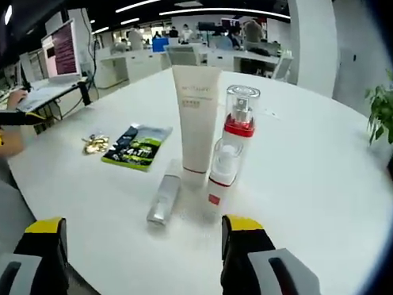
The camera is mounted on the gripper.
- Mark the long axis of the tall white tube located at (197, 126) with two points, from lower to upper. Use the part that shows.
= (194, 187) and (195, 64)
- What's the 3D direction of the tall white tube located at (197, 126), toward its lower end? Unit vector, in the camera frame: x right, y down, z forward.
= (-0.03, 0.84, 0.54)
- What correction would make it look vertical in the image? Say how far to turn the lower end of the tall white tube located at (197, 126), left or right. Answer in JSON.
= {"turn": "none", "degrees": 0}
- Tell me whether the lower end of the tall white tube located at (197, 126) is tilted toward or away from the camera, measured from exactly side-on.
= Away
